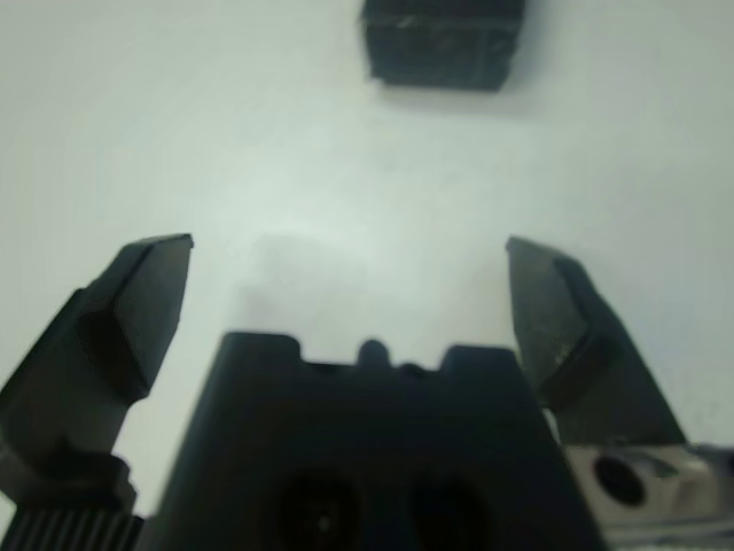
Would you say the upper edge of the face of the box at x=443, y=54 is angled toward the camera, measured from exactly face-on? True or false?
true
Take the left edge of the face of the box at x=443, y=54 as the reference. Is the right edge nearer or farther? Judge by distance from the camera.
nearer
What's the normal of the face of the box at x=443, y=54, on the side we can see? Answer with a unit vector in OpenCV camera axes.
[-0.30, 0.87, -0.40]
